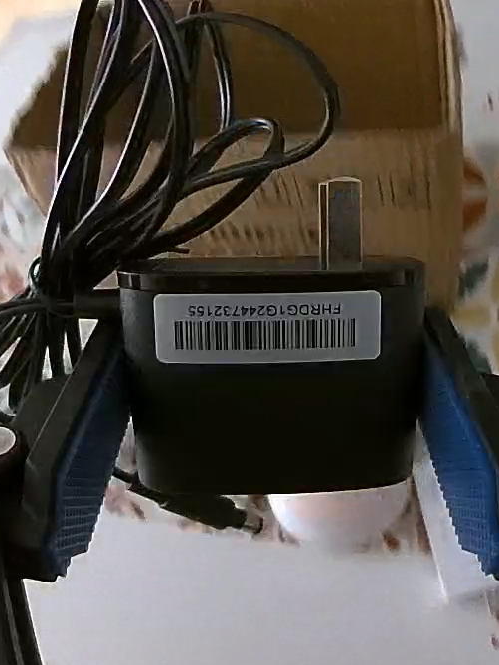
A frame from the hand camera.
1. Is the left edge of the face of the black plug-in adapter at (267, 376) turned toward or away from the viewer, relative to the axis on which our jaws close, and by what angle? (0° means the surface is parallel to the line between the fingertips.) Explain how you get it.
Normal (right, down, forward): [-0.02, 0.28, -0.96]
Line between the fingertips: [1.00, 0.01, -0.03]
Result: toward the viewer by 1 degree
